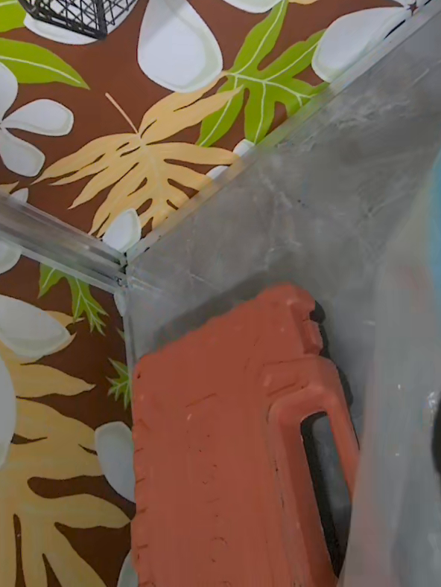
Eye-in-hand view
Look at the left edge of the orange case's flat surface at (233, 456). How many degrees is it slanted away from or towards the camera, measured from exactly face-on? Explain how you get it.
Normal (right, down, forward): x=-0.61, y=-0.28, z=-0.74
Result: away by 37°

